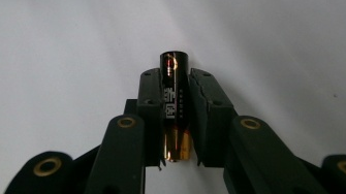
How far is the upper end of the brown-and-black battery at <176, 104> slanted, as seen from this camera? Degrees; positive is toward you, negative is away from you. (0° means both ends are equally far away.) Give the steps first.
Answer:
Ends: upper <174, 51>; lower <178, 161>
Axis, lower to upper (right, down, forward): (-0.03, -1.00, 0.08)
Result: -3
